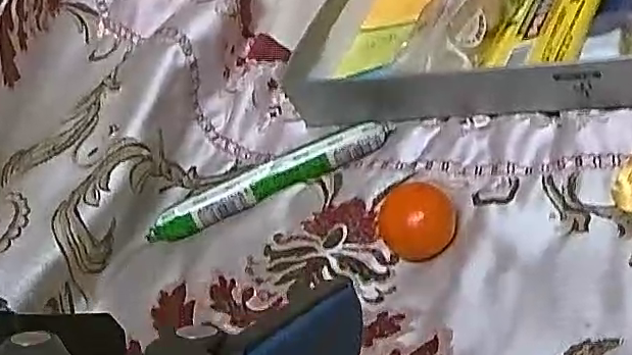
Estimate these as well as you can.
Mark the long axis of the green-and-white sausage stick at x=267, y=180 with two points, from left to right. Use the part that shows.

x=146, y=235 and x=391, y=126

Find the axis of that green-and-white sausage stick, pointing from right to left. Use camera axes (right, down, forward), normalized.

(-0.92, 0.40, 0.02)

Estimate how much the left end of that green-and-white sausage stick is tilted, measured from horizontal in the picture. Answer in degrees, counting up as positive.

-24

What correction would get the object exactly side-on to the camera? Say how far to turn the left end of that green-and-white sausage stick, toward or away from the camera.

turn it 4 degrees toward the camera

